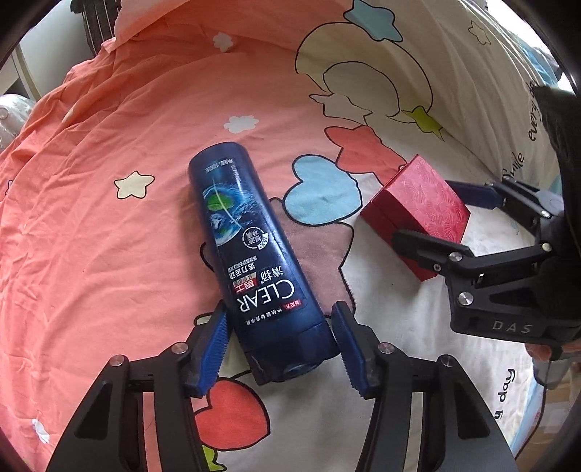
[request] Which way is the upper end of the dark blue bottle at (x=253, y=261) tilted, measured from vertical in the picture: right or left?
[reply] Left.
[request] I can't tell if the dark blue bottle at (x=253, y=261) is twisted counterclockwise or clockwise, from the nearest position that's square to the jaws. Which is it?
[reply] Counterclockwise.
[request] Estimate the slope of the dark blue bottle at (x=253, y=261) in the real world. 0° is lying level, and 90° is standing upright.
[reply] 1°.
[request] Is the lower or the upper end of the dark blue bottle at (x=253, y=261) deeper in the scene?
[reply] Upper.
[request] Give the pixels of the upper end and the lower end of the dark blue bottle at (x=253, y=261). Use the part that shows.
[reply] (x=213, y=145) and (x=299, y=375)
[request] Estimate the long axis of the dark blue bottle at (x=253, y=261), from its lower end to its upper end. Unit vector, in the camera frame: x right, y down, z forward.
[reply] [-0.38, -0.88, 0.28]
